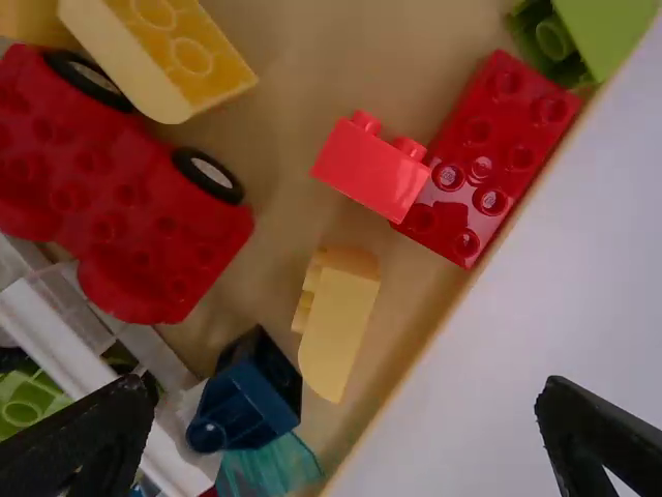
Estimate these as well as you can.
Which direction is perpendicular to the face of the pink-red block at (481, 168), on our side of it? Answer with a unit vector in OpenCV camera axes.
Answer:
[-0.05, 0.27, -0.96]
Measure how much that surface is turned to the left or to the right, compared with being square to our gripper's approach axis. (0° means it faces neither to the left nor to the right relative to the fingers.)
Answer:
left by 2 deg
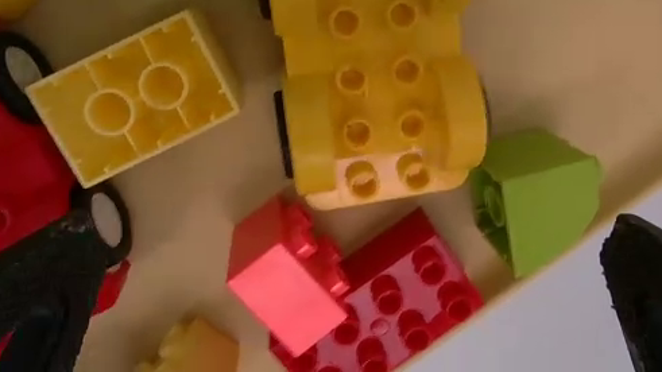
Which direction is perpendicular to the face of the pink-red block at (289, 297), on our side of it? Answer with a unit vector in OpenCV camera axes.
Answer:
[0.13, 0.36, -0.93]
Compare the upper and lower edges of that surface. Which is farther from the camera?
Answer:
lower
